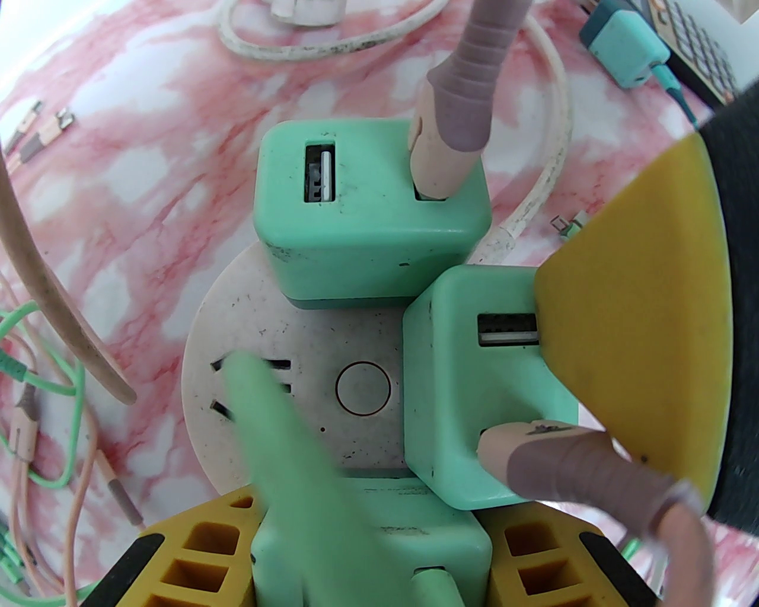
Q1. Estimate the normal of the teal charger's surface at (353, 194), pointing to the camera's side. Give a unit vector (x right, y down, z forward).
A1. [0.06, -0.20, -0.98]

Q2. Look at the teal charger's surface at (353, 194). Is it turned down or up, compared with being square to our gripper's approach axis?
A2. Up.

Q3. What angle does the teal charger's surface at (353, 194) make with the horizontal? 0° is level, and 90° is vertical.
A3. 1 degree.

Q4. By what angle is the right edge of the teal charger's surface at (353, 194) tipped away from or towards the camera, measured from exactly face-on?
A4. 0 degrees.

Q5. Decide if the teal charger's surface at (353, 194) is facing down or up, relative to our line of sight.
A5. Up.

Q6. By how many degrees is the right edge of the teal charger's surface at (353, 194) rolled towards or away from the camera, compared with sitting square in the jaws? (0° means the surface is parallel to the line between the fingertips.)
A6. Towards the camera by 1 degree.

